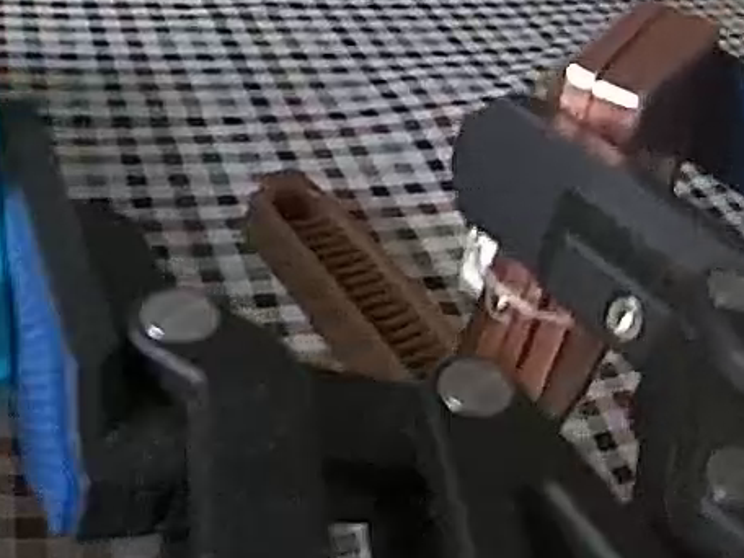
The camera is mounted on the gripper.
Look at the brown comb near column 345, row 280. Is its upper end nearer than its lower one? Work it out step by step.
Ends: upper column 261, row 184; lower column 428, row 376
Axis, lower to upper (right, down, forward): [-0.58, -0.62, 0.53]
Result: No.
